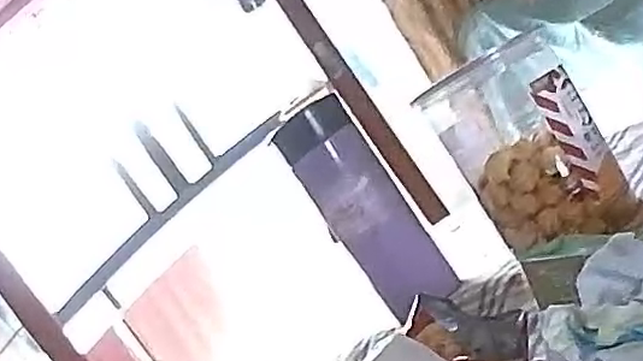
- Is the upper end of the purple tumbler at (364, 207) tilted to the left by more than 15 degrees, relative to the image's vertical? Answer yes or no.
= Yes.
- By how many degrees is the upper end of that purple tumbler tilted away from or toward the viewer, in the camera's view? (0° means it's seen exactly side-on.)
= 0 degrees.
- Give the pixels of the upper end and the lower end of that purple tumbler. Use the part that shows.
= (299, 109) and (432, 306)
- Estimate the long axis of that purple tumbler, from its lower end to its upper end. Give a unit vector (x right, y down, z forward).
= (-0.58, -0.81, 0.06)
